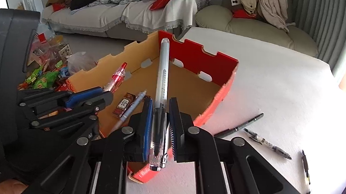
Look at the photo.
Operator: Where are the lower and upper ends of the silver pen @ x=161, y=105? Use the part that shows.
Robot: x=157, y=171 and x=164, y=38
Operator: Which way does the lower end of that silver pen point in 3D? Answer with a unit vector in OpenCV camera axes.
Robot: (-0.01, 0.92, -0.39)
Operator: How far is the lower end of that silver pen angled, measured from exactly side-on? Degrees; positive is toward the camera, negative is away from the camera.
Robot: 24
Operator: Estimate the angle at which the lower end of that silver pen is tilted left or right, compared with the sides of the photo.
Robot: Left by 3 degrees.
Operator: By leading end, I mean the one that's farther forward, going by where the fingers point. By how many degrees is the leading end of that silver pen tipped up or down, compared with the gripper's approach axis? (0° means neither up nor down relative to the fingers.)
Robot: Up by 40 degrees.
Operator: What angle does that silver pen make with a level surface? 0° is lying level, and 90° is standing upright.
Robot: 17 degrees.
